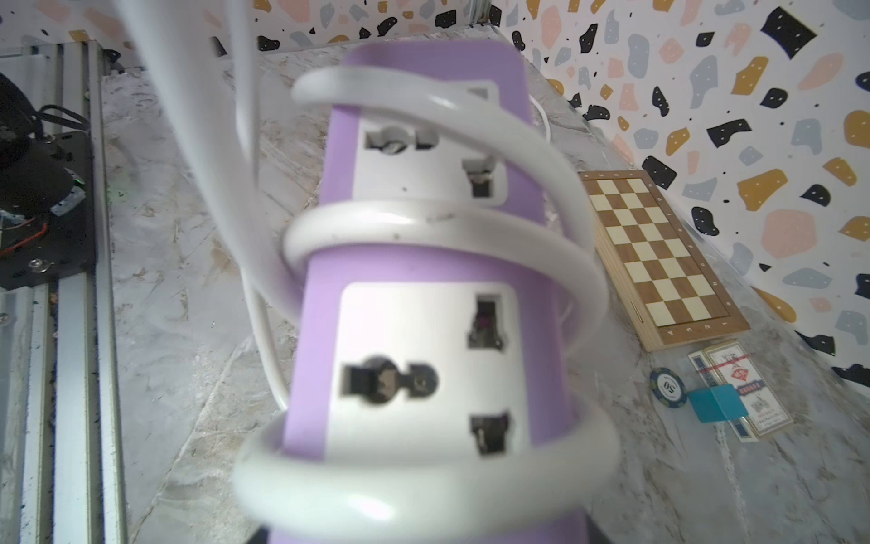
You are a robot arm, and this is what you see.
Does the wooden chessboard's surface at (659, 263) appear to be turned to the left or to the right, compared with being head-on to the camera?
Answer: To the right
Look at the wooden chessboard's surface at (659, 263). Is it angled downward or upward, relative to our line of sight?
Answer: Upward
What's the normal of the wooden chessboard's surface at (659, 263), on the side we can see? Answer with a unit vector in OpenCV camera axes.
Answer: [0.10, -0.49, -0.86]
